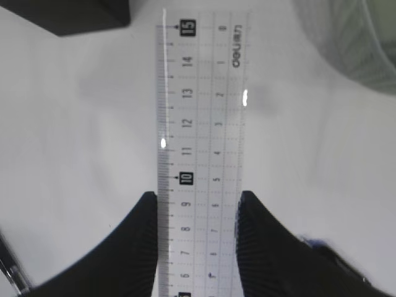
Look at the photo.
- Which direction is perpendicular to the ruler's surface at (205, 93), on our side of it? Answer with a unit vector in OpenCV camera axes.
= [-0.05, 0.21, -0.98]
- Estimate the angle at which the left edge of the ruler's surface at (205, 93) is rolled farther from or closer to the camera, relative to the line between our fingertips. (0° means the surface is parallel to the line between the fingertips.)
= 4° farther.
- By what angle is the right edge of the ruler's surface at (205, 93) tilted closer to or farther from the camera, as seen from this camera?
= 2° closer.
